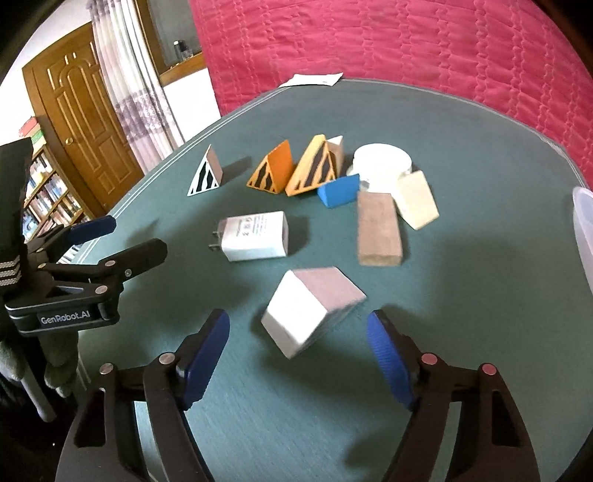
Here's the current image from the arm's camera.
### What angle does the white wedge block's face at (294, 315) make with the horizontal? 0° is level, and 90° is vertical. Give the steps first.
Normal (right, down, forward): [-0.66, -0.04, -0.75]
Up: [-0.18, -0.62, -0.77]
Result: 44 degrees

